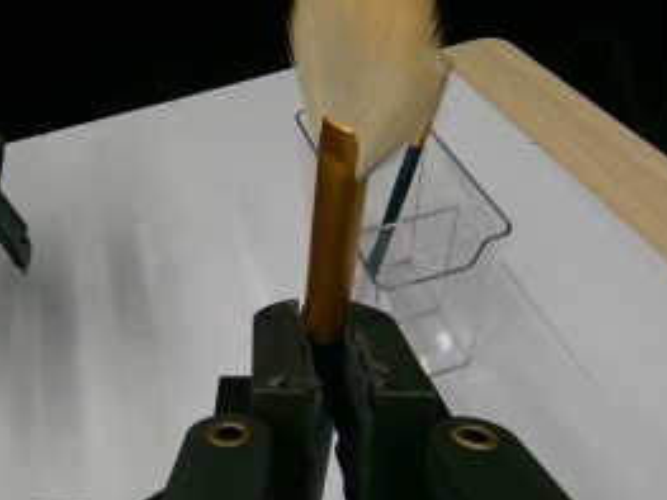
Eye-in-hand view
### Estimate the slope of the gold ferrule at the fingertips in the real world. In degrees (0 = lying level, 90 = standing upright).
67 degrees.

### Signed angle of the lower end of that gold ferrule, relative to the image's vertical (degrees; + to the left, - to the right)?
4

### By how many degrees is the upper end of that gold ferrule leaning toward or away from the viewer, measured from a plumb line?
23 degrees away from the viewer.

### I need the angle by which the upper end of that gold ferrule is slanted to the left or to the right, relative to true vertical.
6 degrees to the right.

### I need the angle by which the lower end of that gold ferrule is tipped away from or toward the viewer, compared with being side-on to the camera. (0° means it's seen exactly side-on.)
21 degrees away from the viewer.

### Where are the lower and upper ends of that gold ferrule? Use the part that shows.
(327,342) and (344,118)

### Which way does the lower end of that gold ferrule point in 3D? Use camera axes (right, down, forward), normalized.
x=-0.06, y=0.92, z=0.38

